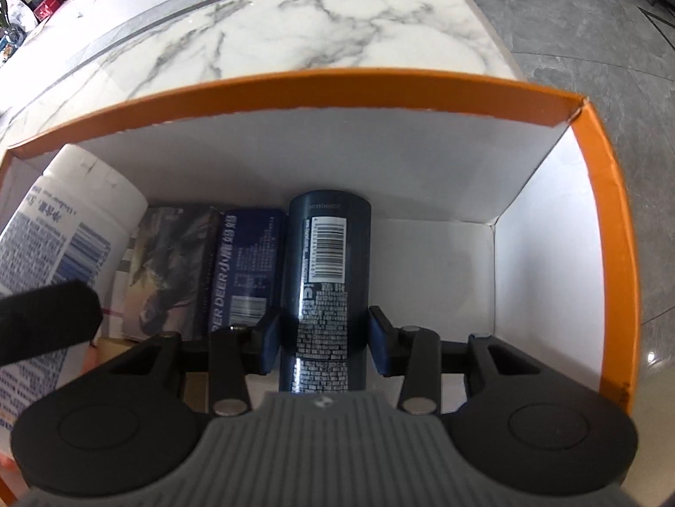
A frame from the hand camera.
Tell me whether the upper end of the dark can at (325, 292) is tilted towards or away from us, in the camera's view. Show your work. Ends: upper (330, 190); lower (320, 393)
Axis, lower to upper (right, down, forward): [0.04, -0.95, 0.29]
Result: away
